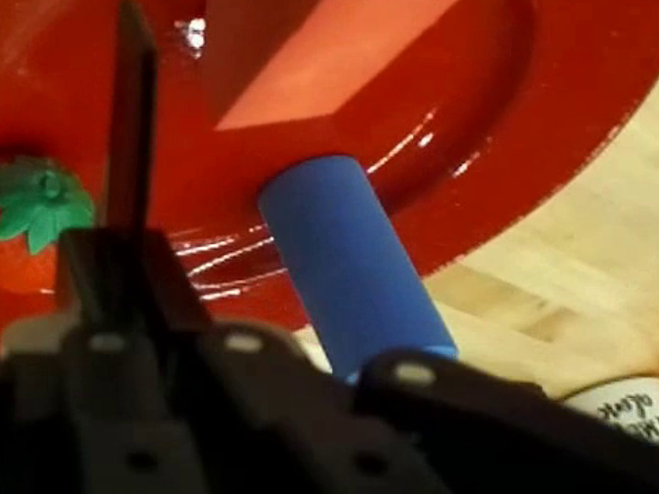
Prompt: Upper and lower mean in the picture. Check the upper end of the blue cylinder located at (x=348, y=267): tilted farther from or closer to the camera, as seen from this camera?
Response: farther

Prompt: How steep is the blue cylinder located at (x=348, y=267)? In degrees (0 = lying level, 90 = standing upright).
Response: 87°

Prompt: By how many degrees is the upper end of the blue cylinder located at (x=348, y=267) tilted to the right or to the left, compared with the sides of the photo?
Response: left by 24°

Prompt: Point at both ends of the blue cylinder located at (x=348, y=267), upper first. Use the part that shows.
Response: (x=302, y=163) and (x=397, y=376)

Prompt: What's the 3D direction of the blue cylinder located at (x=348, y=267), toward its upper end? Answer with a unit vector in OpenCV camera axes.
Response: x=-0.34, y=-0.84, z=0.42

